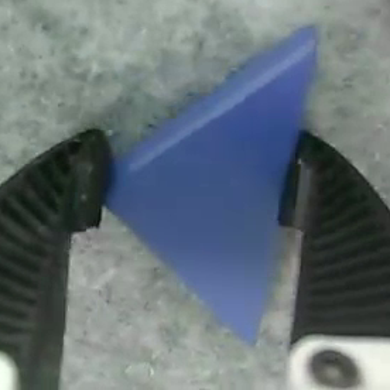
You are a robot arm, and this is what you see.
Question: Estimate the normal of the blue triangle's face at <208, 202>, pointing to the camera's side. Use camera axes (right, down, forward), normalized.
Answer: (0.06, 0.58, -0.81)

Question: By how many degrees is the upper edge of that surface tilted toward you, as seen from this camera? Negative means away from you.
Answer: 36

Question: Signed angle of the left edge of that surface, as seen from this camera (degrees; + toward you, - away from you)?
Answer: 5

